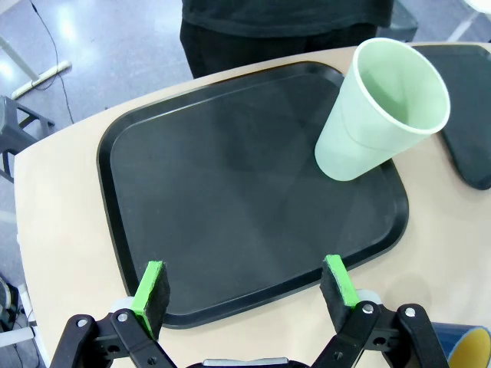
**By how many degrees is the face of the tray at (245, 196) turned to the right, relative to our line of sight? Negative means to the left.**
1

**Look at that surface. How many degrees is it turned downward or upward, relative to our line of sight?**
12° up.

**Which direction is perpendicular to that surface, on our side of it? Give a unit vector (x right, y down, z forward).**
x=0.02, y=-0.26, z=-0.97

